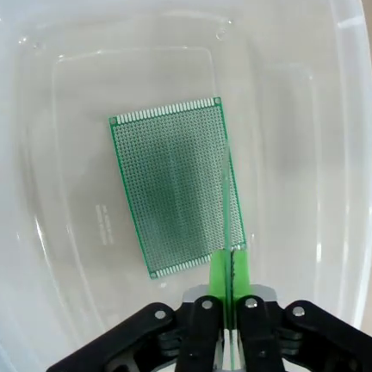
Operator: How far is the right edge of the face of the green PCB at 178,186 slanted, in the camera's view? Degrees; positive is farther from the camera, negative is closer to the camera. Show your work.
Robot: Normal (right, down, forward): [0.22, 0.20, -0.95]
Result: 12
